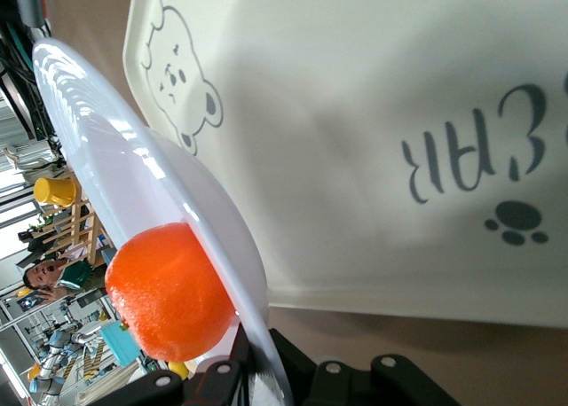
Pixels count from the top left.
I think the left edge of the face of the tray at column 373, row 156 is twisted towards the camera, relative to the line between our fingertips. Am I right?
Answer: No
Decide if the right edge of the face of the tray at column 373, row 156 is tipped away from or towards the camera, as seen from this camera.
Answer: Towards
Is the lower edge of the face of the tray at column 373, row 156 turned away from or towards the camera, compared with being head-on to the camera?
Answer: Away
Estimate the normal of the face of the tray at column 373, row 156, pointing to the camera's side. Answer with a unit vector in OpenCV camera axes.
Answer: (-0.73, 0.42, -0.54)
